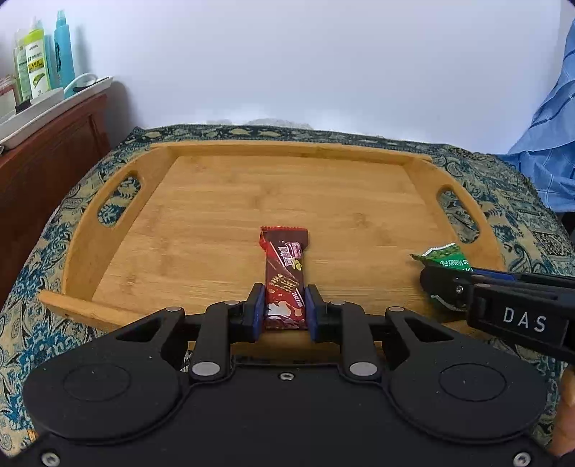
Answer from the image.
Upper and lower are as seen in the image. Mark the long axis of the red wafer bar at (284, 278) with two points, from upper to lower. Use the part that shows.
(283, 225) and (285, 330)

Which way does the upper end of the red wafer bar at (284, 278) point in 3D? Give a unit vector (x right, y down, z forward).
(-0.02, -0.65, 0.76)

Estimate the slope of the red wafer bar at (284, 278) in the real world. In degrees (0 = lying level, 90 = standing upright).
2°

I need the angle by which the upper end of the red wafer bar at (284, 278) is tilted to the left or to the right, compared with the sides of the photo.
1° left

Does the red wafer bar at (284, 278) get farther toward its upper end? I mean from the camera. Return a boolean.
true

